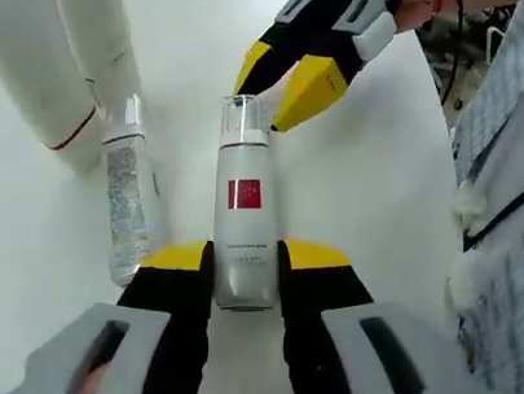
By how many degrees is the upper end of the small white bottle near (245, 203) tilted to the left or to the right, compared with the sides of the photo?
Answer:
1 deg to the left
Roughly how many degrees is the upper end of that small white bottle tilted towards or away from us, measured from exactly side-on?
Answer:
32 deg away from us
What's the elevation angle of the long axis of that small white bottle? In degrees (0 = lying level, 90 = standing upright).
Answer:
1 deg
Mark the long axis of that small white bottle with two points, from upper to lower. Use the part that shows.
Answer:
(243, 95) and (247, 309)
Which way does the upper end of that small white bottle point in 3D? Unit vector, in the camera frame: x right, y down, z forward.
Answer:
(-0.05, -0.88, 0.48)
